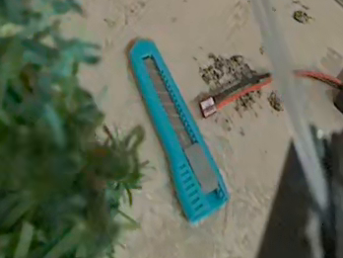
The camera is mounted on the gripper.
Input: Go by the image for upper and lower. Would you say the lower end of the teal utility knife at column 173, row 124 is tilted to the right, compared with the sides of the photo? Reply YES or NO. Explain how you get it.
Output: Ends: lower column 212, row 214; upper column 136, row 40
Result: YES
